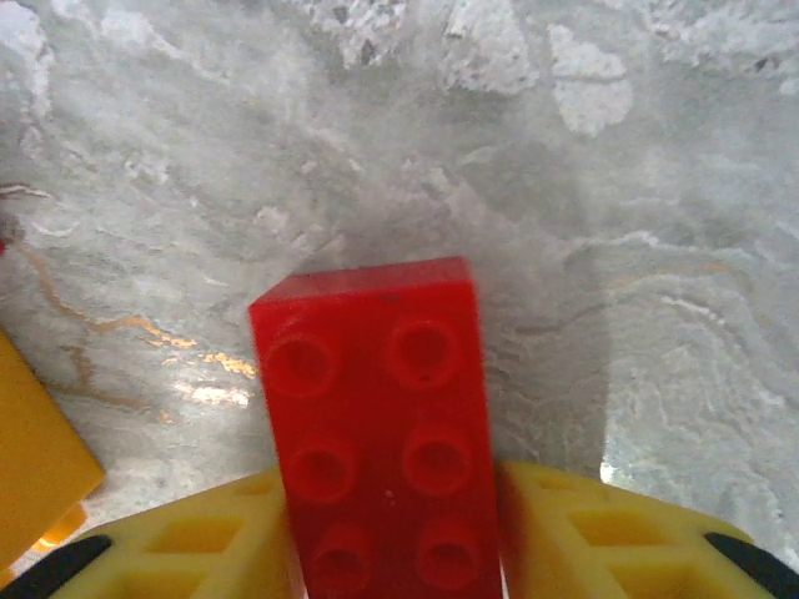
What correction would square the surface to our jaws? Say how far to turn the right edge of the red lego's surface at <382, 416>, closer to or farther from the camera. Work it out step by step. Normal (right, down, forward): x=-0.02, y=0.25, z=-0.97
Line between the fingertips: x=1.00, y=-0.02, z=-0.01
Result: turn it 1 degree farther from the camera
